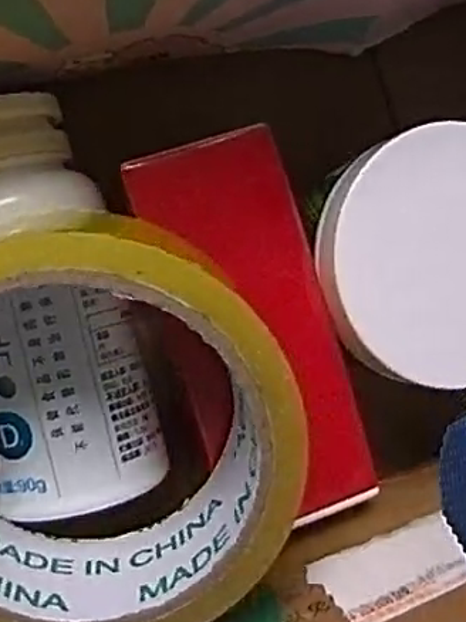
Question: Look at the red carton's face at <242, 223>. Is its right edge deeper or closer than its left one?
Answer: Deeper

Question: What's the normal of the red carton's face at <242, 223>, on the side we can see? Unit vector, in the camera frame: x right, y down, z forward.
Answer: x=0.20, y=-0.06, z=-0.98

